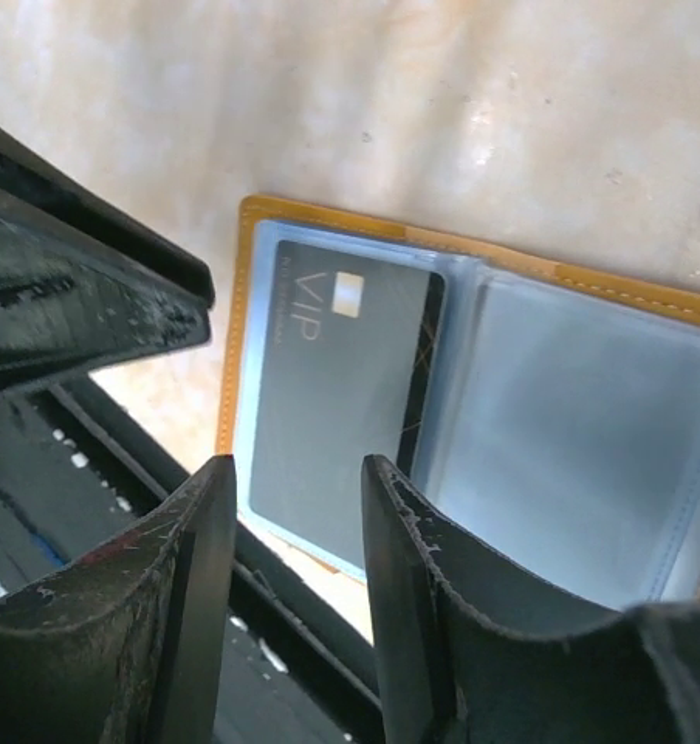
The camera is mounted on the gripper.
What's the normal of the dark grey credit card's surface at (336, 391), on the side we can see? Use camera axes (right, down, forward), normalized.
(-0.58, 0.14, -0.80)
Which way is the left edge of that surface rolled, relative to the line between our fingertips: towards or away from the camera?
away from the camera
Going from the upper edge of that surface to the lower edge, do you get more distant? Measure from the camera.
yep
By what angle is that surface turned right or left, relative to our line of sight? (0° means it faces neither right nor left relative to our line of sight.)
37° left
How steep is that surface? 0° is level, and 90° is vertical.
1°
